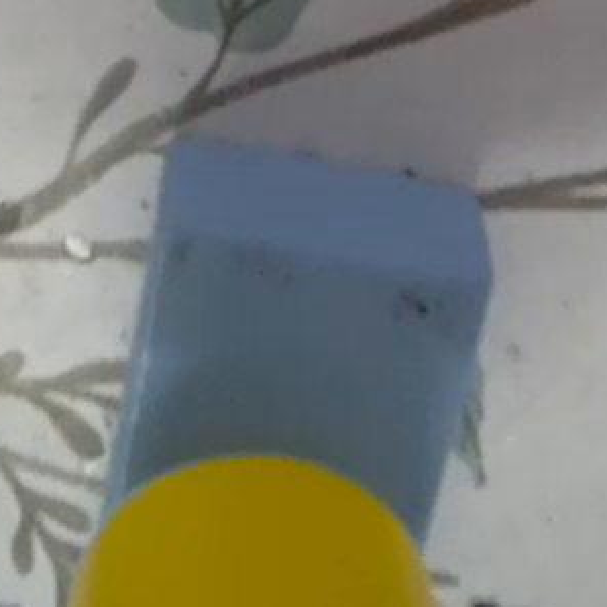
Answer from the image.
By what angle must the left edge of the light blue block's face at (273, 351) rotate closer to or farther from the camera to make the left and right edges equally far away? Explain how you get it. Normal (right, down, forward): x=0.01, y=0.39, z=-0.92
Result: Turn it closer to the camera by 1°
